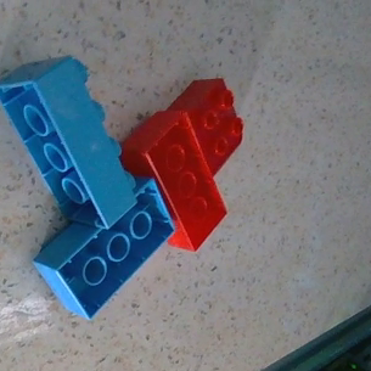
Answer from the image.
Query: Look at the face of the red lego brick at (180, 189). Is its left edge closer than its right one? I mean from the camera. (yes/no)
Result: Yes
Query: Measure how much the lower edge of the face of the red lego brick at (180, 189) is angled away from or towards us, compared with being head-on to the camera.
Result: 3 degrees away
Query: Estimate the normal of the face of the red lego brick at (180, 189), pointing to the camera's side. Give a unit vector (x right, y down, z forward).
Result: (0.77, 0.03, -0.63)
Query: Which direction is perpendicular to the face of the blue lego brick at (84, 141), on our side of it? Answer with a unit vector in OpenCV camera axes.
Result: (0.74, 0.09, -0.67)
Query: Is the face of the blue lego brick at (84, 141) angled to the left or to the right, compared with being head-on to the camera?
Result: Right
